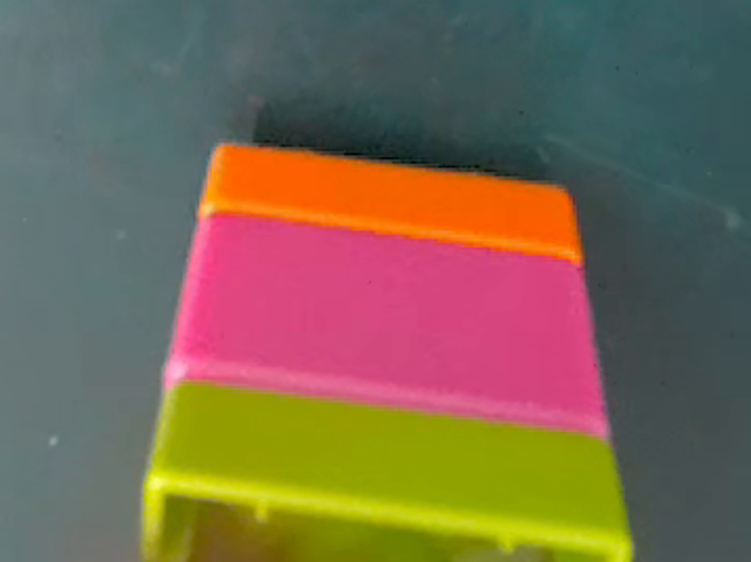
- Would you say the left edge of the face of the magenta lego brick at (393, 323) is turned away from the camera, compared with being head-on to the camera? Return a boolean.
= False
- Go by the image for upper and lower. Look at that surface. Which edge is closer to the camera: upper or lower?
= Lower
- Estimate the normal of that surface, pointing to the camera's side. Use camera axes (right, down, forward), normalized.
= [0.17, -0.73, -0.66]
